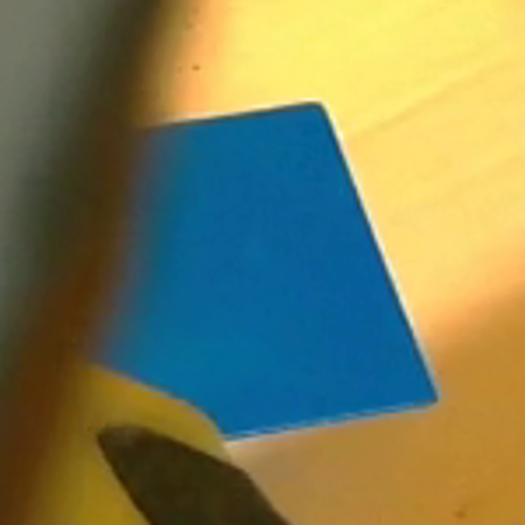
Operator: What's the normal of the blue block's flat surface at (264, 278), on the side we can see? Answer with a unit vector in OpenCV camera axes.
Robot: (0.36, -0.18, -0.92)
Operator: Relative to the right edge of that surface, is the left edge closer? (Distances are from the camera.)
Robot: yes
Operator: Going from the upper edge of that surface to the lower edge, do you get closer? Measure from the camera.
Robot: yes
